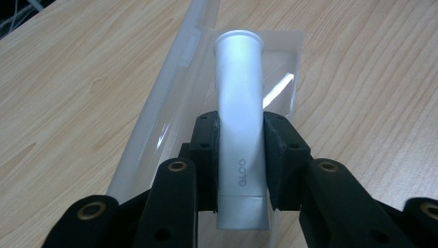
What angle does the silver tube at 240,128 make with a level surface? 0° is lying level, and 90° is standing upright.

9°

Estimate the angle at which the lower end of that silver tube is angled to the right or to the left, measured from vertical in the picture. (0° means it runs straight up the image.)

to the right by 1°

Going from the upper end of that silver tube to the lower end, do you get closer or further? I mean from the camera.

closer

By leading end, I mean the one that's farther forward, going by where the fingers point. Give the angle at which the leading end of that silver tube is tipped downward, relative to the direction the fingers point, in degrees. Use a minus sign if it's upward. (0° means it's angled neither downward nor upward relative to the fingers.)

-54

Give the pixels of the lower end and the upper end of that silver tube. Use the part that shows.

242,229 and 239,30

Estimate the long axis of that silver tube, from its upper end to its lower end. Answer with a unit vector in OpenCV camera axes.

[-0.01, 0.95, -0.32]

